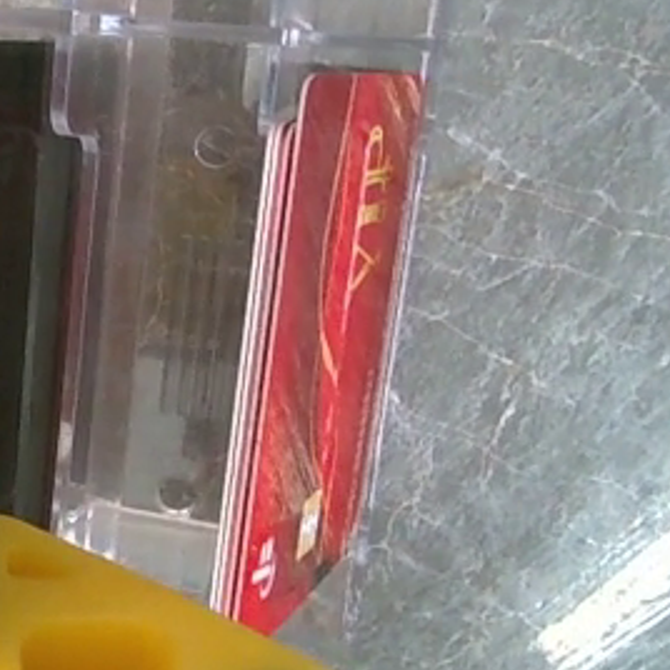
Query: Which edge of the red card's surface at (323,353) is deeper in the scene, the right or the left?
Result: the right edge
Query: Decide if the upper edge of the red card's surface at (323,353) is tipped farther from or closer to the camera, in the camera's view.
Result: closer to the camera
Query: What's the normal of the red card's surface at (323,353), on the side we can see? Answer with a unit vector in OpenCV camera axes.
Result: [0.94, 0.22, -0.27]
